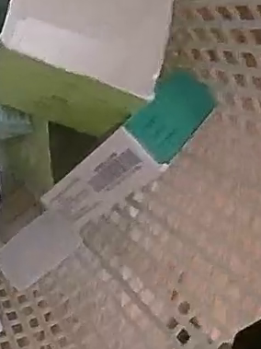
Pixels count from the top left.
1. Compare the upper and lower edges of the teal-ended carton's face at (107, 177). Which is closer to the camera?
upper
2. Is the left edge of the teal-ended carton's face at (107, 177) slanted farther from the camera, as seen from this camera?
yes
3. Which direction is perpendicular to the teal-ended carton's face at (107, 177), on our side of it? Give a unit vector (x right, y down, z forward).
x=-0.49, y=0.59, z=-0.64
